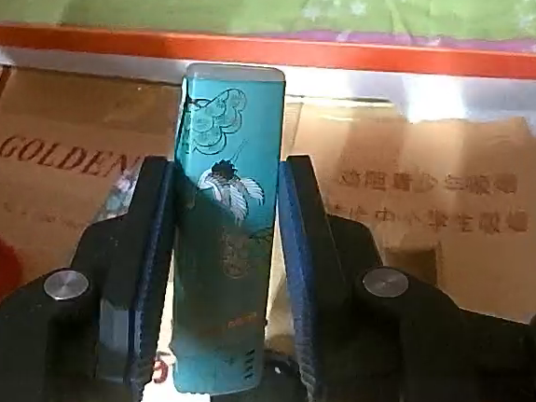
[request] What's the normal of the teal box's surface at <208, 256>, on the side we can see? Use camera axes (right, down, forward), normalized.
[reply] x=0.16, y=-0.01, z=-0.99
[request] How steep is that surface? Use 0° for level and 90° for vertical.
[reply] 31 degrees
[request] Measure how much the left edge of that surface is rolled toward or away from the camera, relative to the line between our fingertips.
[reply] 6 degrees toward
